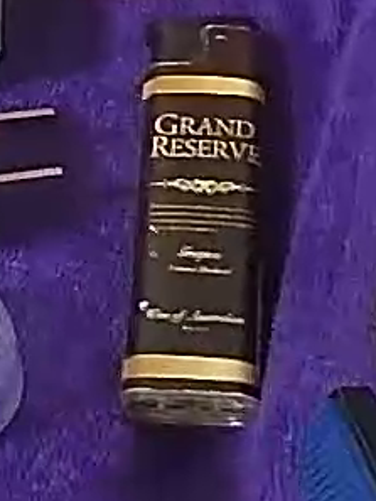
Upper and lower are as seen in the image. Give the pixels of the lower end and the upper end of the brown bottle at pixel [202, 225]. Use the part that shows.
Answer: [194, 428] and [207, 21]
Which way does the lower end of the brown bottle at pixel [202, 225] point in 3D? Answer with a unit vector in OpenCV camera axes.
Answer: (-0.03, 0.91, -0.42)
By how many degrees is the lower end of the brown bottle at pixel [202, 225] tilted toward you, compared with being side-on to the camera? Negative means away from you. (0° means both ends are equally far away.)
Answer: 27
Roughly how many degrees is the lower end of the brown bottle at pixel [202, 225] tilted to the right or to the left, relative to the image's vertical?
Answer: 2° left
